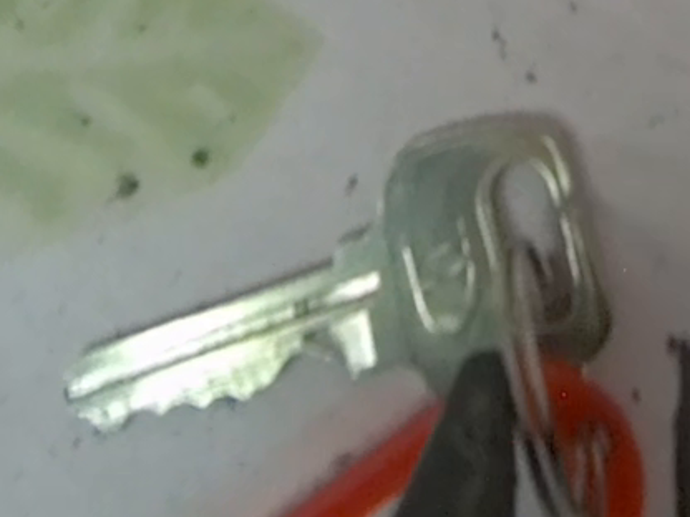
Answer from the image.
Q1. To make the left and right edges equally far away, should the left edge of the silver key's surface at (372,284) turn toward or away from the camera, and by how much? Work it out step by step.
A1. Normal (right, down, forward): [-0.20, 0.21, -0.96]
Result: turn it 11° toward the camera

